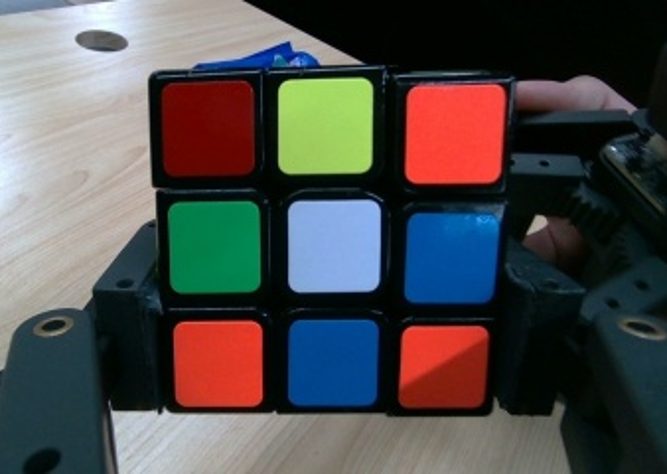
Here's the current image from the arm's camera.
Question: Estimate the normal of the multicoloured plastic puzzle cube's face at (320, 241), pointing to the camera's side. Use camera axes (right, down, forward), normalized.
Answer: x=0.10, y=0.15, z=-0.98

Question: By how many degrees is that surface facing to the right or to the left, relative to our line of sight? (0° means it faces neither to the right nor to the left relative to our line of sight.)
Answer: to the right by 4 deg

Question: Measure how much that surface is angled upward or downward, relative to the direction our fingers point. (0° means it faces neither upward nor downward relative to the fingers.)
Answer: upward by 9 deg

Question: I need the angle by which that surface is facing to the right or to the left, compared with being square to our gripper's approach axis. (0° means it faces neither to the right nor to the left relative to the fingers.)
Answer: to the left by 2 deg

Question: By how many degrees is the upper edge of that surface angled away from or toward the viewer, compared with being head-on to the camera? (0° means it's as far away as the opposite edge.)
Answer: toward the viewer by 9 deg

